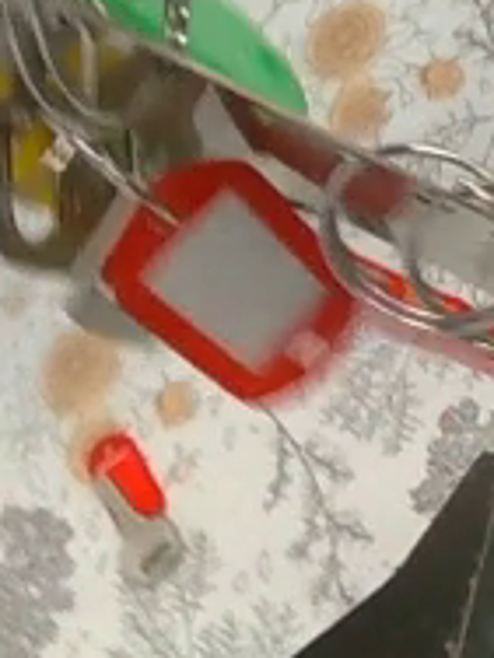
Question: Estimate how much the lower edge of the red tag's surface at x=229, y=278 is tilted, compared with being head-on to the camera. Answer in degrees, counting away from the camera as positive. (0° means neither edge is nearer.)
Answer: 31

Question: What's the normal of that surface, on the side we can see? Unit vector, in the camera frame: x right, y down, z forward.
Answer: (0.22, 0.54, -0.81)

